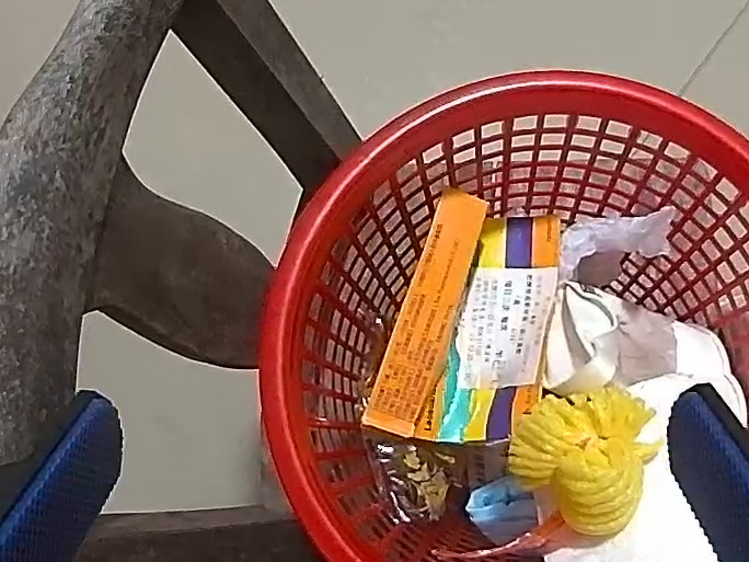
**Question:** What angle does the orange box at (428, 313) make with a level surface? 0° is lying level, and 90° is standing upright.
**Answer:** 6°

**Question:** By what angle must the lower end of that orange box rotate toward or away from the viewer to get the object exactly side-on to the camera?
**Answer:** Turn it away from the viewer by 5°

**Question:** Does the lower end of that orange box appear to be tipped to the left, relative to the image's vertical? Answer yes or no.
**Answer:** Yes

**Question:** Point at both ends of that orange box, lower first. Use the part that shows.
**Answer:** (387, 433) and (467, 193)

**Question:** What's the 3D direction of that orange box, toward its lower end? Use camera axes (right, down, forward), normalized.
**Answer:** x=-0.32, y=0.94, z=-0.11

